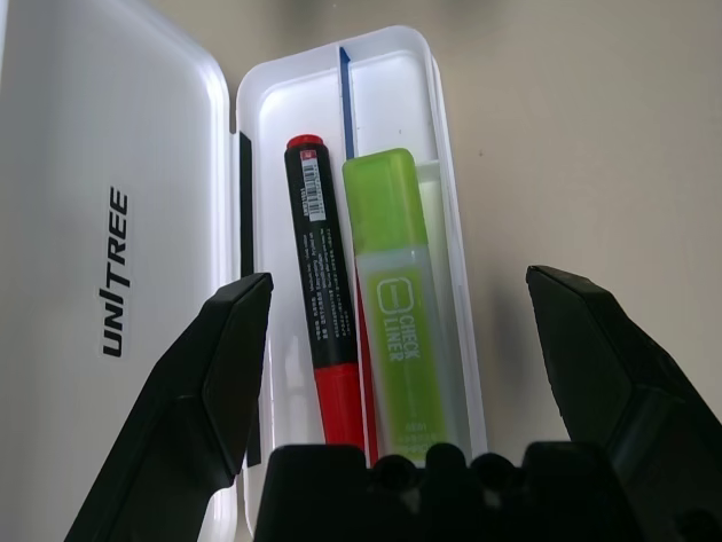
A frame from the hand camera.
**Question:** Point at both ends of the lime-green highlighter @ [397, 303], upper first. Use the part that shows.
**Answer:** [373, 152] and [422, 463]

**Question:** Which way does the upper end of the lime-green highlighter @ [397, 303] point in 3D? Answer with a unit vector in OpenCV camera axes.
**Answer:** [-0.15, -0.99, 0.07]

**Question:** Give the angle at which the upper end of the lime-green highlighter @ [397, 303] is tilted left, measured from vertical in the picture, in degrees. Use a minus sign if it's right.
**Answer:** 9

